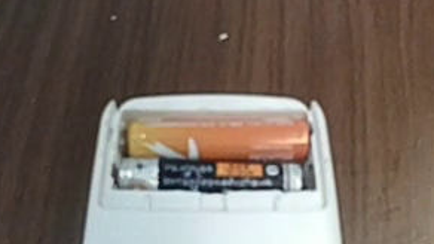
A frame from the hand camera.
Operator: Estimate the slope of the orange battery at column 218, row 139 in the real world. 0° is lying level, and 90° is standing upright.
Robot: 9°
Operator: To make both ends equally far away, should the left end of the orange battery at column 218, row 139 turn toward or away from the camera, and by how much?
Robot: turn it toward the camera by 2°
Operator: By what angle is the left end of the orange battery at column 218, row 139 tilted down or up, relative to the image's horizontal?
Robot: up by 1°
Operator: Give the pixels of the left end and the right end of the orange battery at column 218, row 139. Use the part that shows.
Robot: column 127, row 137 and column 309, row 139
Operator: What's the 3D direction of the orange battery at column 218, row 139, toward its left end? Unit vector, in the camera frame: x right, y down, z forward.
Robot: (-1.00, -0.01, 0.04)
